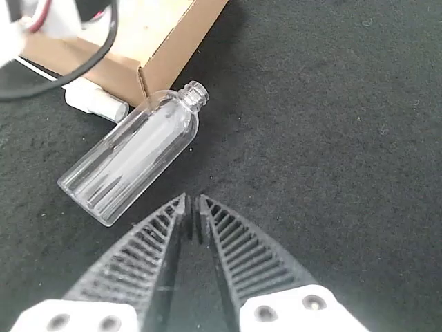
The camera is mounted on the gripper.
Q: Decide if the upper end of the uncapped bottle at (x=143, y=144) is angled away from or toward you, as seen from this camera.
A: away
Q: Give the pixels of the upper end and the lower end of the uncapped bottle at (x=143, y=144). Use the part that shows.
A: (x=202, y=85) and (x=81, y=207)
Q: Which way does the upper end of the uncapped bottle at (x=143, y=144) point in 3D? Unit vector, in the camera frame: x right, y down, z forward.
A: (0.59, -0.71, 0.38)
